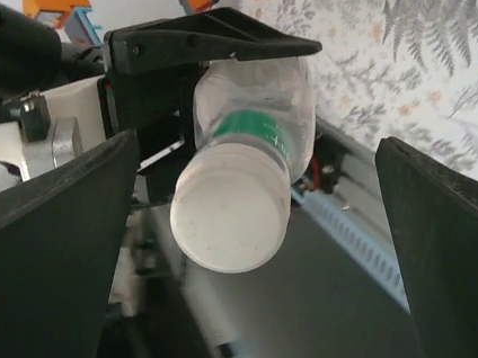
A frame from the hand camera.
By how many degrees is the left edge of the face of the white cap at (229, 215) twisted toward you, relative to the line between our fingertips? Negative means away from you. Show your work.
Normal (right, down, forward): x=-0.13, y=0.39, z=-0.91
Line between the fingertips: x=1.00, y=0.01, z=-0.05
Result: -5

